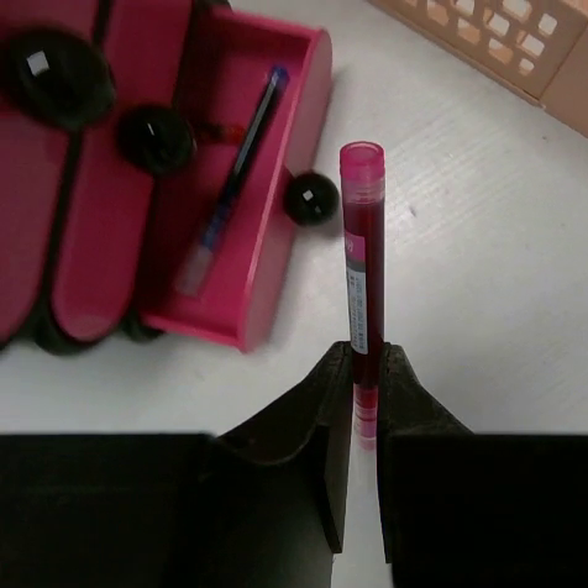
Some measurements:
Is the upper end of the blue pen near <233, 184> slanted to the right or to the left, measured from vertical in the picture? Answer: Right.
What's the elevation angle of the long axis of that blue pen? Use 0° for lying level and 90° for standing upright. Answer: 0 degrees.
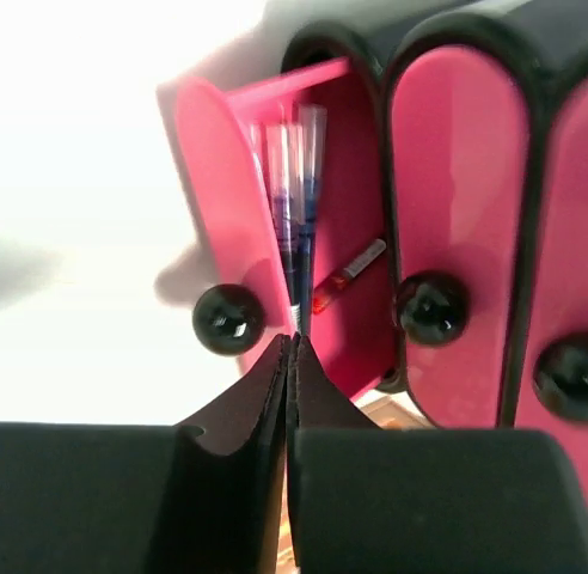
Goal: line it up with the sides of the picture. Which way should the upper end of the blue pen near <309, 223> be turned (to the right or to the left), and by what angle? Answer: Turn it 3 degrees left.
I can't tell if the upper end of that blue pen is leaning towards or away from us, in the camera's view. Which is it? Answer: Towards.
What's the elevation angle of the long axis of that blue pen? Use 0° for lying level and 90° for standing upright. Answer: 1 degree.
